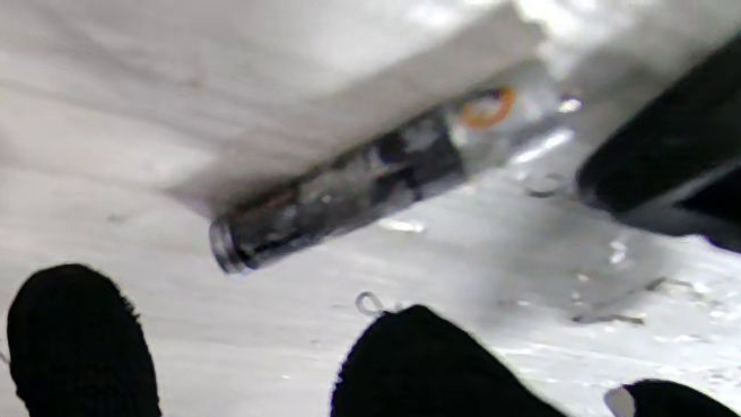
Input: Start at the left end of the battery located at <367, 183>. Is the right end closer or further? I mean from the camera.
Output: Closer.
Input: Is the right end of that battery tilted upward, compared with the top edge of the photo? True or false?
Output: True.
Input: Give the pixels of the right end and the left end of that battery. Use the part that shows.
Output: <566, 90> and <214, 255>
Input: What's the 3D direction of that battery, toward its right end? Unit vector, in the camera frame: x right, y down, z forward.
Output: [0.90, -0.37, -0.22]
